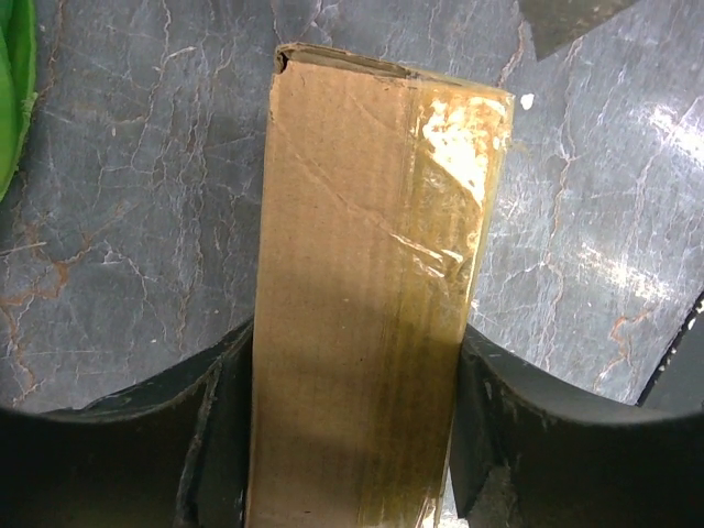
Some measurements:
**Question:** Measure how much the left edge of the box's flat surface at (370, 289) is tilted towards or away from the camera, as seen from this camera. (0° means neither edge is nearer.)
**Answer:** 5 deg towards the camera

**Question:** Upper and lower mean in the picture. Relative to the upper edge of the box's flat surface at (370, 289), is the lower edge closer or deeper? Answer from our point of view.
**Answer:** Deeper

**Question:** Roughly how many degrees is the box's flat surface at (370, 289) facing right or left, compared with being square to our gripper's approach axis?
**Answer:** 5 deg right

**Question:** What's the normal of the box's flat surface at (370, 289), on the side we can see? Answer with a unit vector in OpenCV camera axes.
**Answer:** [0.05, 0.18, -0.98]

